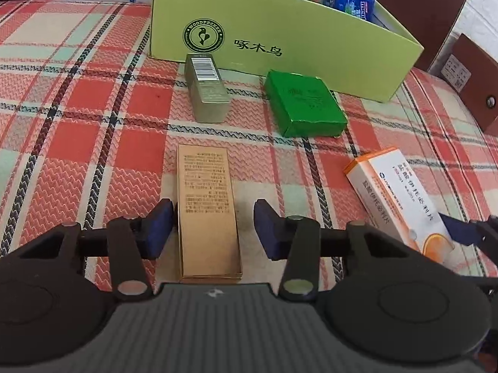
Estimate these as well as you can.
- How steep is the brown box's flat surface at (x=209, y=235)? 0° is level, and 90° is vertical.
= 4 deg
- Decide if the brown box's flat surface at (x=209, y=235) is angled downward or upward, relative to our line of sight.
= upward
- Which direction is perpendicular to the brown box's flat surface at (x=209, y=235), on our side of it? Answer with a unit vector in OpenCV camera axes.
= [0.24, -0.47, -0.85]
